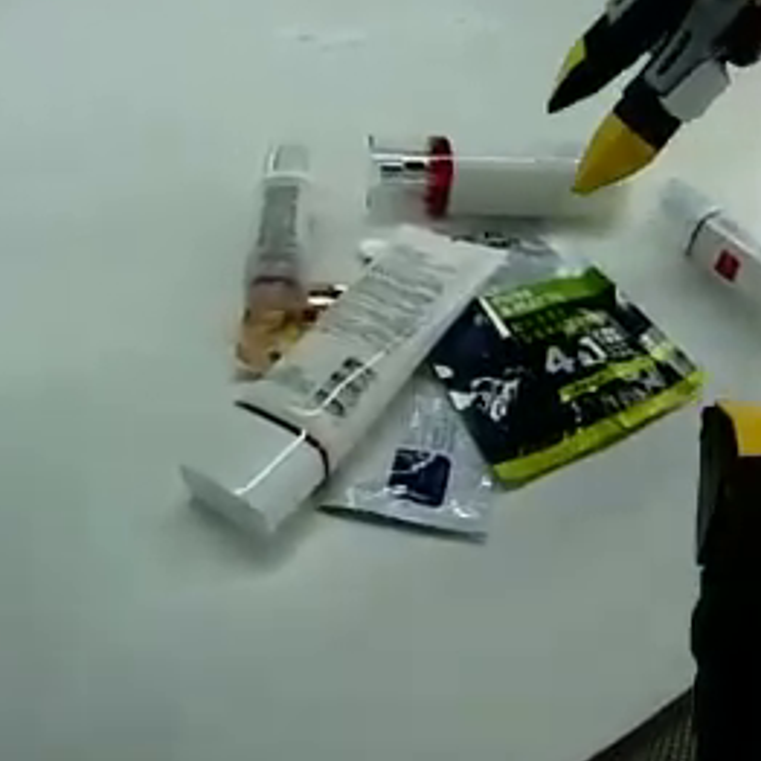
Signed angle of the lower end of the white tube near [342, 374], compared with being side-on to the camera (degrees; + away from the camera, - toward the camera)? -40
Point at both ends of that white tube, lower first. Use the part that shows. [212, 515] and [465, 225]
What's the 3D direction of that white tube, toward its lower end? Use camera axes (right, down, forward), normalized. [-0.48, 0.63, -0.61]
